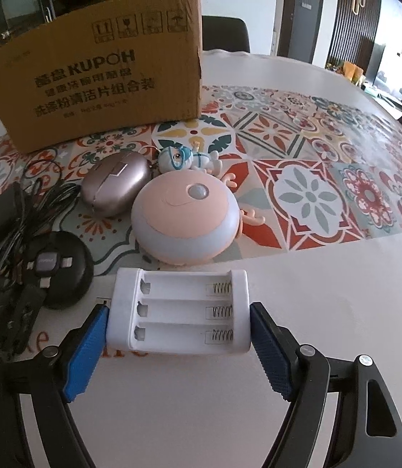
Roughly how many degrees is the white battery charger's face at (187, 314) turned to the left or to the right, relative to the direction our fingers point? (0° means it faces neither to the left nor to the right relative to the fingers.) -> to the left by 8°
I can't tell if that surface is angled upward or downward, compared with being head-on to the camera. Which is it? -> upward
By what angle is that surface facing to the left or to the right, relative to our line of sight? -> to the left by 3°
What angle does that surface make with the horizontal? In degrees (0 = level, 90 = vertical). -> 3°
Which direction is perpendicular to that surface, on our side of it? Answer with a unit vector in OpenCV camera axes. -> x=0.00, y=-0.51, z=-0.86
